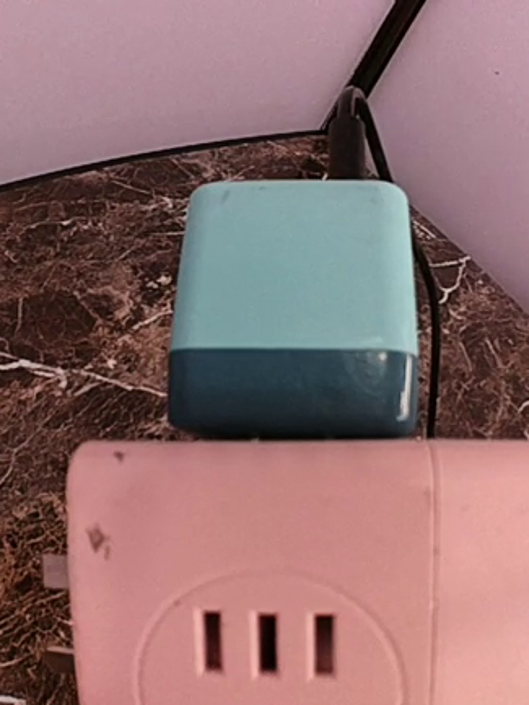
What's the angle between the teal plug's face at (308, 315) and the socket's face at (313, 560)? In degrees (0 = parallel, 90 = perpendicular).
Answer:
7 degrees
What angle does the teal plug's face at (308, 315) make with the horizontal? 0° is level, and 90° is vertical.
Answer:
37 degrees
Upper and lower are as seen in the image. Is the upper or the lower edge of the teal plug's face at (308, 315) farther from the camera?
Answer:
upper
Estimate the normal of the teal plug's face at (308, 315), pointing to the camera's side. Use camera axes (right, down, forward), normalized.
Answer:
(-0.14, -0.32, -0.94)
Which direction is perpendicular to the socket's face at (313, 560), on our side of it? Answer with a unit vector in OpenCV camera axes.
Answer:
(-0.07, -0.21, -0.97)
